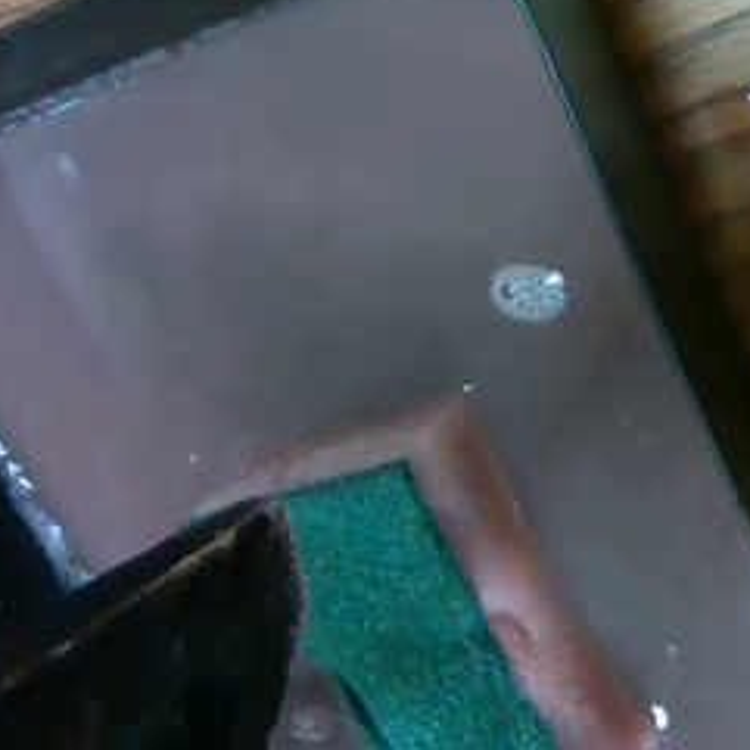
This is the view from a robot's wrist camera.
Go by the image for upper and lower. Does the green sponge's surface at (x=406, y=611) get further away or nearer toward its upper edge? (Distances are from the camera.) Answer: Nearer.
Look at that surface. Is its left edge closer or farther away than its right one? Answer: Farther away.
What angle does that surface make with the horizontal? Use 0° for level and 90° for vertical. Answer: 8 degrees.
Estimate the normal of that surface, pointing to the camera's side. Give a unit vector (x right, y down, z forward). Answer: (-0.41, 0.40, -0.82)
